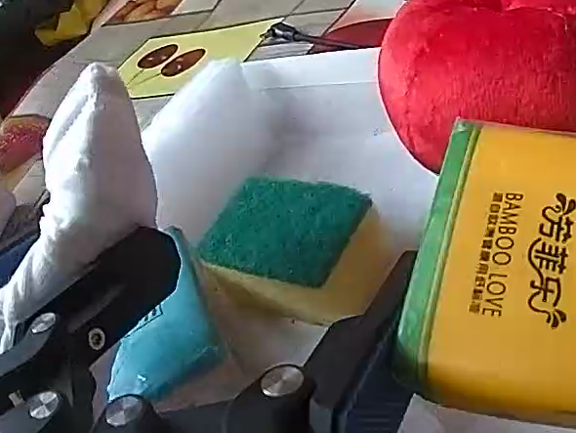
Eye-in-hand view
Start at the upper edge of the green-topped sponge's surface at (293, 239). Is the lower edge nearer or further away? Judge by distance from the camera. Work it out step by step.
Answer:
Normal (right, down, forward): (-0.42, -0.64, -0.65)
Result: Nearer
